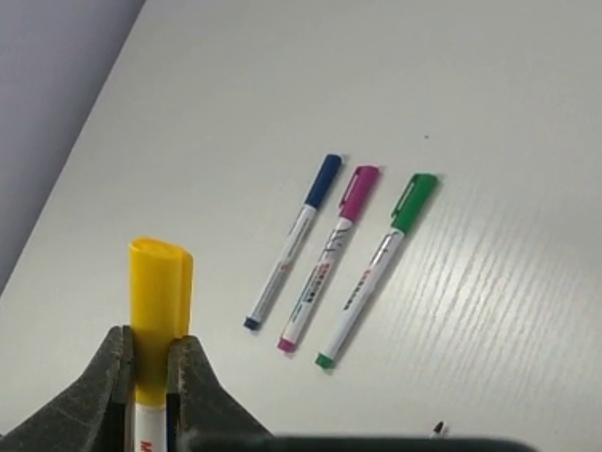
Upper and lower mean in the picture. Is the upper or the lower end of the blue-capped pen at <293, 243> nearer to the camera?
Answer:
the lower end
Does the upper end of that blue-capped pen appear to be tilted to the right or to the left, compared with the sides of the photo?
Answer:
to the right
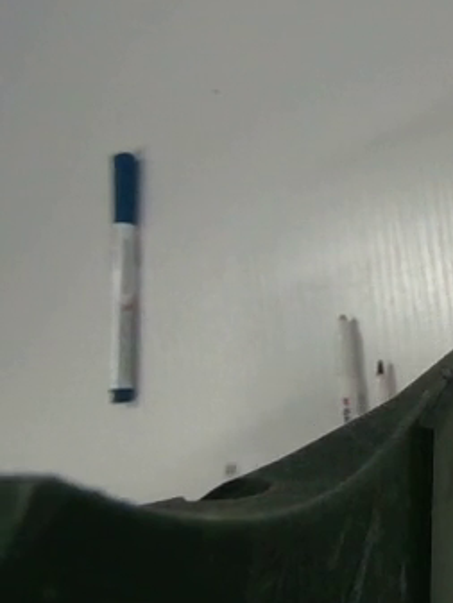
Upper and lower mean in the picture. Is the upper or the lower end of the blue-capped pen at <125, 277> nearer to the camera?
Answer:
the lower end
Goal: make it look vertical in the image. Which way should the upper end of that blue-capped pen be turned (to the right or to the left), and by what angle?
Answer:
turn it 1° to the left
